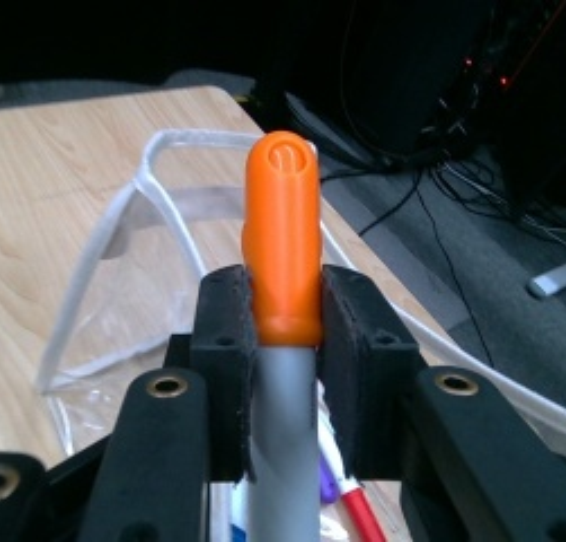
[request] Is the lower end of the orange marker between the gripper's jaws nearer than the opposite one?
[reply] yes
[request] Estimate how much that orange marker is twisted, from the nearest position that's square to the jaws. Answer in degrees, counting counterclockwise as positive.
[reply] 0
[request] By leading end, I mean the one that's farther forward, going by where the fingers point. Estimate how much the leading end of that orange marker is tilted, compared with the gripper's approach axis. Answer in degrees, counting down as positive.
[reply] -56
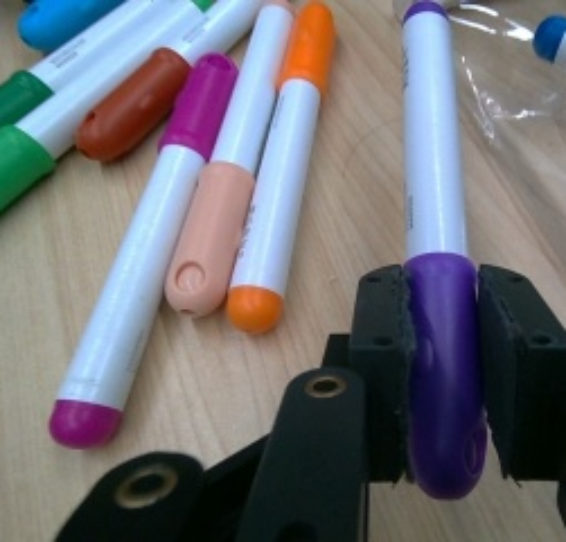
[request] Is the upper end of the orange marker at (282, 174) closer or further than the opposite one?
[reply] further
